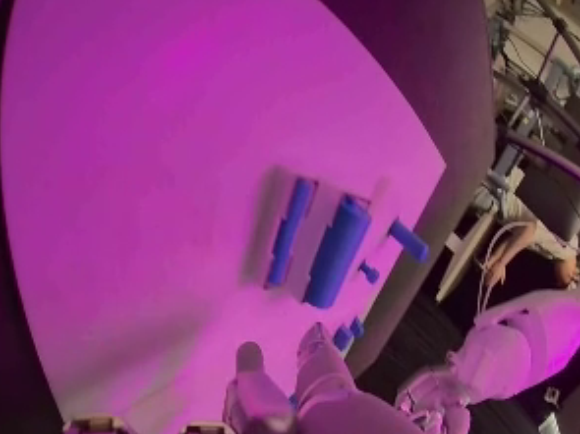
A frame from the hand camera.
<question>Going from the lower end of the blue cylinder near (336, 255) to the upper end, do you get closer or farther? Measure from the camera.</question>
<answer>Closer.</answer>
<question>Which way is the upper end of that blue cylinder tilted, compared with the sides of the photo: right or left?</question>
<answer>Right.</answer>
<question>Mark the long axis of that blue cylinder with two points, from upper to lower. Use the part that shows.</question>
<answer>(360, 203) and (314, 306)</answer>
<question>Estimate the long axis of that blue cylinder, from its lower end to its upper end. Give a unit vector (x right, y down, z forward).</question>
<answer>[0.35, -0.87, -0.34]</answer>
